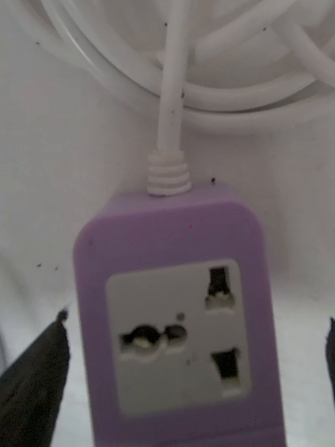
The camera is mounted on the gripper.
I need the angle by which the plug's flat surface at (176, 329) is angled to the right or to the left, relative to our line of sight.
0 degrees
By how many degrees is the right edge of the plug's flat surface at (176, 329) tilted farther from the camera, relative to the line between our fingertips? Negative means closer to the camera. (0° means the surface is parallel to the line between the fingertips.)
2
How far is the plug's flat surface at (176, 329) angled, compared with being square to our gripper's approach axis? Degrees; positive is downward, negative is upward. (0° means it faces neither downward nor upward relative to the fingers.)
-26
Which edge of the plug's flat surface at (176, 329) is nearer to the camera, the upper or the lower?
the upper edge
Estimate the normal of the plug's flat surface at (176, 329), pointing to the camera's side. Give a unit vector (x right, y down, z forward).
(-0.04, 0.21, -0.98)
